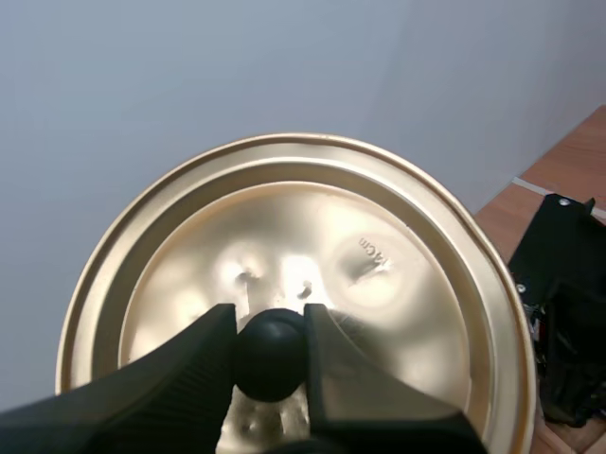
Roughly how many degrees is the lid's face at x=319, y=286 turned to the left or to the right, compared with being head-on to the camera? 3 degrees left
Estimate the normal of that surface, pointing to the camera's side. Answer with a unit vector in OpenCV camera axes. x=-0.09, y=-0.26, z=-0.96
